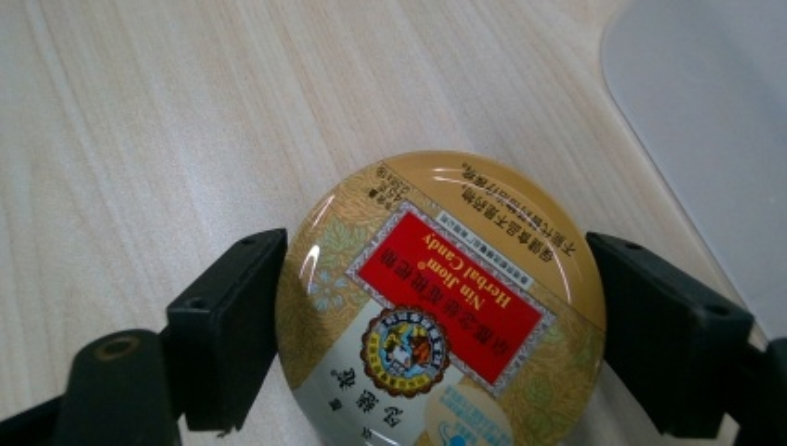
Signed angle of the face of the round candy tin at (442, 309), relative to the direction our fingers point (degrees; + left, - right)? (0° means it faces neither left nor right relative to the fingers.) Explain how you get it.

Normal (right, down, forward): x=0.00, y=-0.21, z=-0.98
Fingers: x=-0.01, y=-0.31, z=0.95
Result: 0

